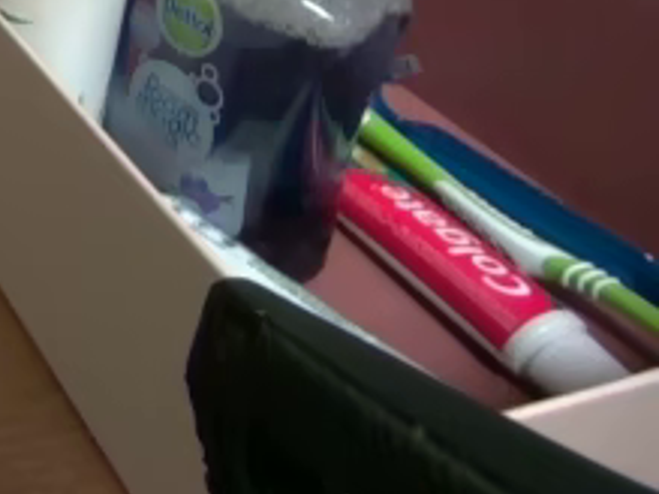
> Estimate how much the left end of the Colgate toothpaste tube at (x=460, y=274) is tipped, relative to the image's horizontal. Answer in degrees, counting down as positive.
-40
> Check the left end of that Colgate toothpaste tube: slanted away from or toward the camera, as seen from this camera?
away
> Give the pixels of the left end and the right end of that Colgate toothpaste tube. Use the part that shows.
(x=344, y=175) and (x=601, y=391)
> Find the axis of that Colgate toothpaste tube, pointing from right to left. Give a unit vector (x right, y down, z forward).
[-0.59, -0.64, 0.49]
